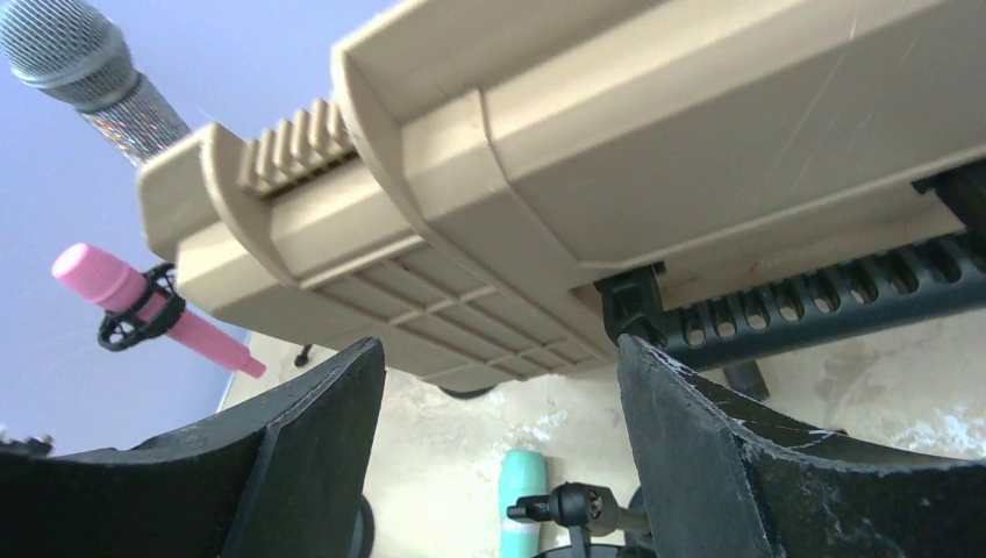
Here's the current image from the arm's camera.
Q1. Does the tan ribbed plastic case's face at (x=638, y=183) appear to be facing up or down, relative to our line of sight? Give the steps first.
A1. Normal (right, down, forward): x=0.11, y=0.88, z=-0.46
Result: down

